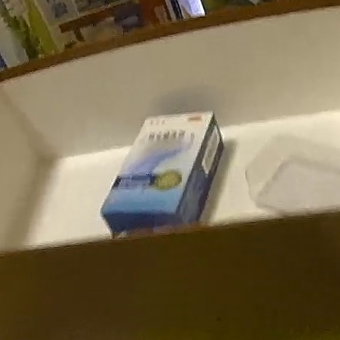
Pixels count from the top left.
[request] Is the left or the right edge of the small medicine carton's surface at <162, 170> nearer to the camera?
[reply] the right edge
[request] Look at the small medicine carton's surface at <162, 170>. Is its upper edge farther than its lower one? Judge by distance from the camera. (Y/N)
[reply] Y
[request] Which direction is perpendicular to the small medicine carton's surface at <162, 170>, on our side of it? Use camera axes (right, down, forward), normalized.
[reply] (-0.29, -0.73, -0.62)
